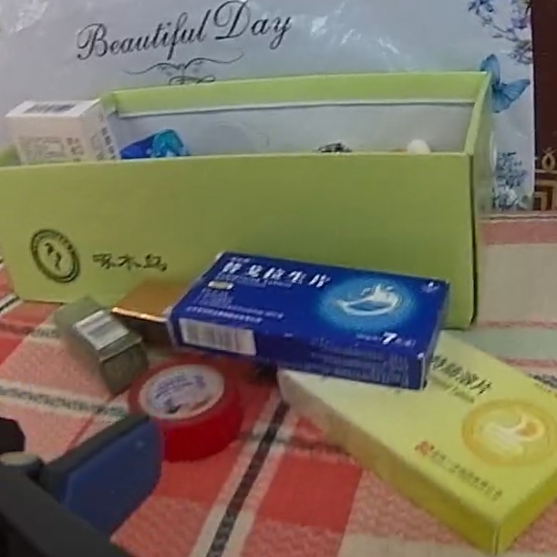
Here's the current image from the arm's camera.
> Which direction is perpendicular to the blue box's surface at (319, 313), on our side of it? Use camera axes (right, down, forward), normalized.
[-0.10, -0.84, -0.53]
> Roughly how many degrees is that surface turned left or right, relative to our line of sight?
6 degrees left
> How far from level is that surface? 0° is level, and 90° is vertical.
4 degrees
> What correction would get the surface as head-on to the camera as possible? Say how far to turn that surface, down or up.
turn it 55 degrees down
